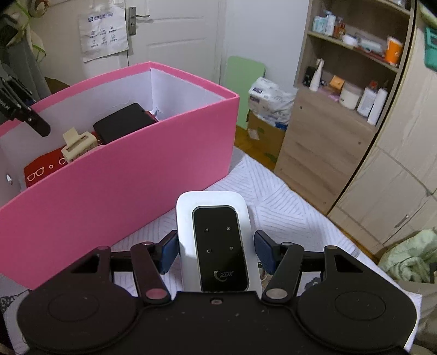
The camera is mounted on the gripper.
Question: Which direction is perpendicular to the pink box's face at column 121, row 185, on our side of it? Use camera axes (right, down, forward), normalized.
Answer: [0.68, 0.56, -0.48]

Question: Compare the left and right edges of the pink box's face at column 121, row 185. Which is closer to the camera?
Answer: Left.

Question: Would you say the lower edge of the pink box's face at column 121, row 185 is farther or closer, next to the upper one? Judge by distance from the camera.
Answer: Farther.

